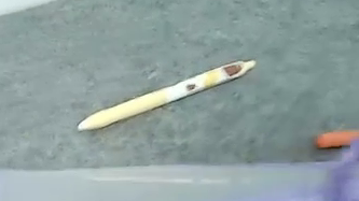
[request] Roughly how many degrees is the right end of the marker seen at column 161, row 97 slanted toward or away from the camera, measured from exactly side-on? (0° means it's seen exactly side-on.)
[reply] 30° away from the camera
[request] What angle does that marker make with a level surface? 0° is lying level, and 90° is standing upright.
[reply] 0°
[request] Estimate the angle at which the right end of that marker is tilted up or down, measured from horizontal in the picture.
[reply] 20° up
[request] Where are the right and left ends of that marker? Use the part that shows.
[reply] column 255, row 62 and column 78, row 128
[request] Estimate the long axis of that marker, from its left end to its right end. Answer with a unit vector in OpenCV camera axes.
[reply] x=0.81, y=-0.27, z=0.51
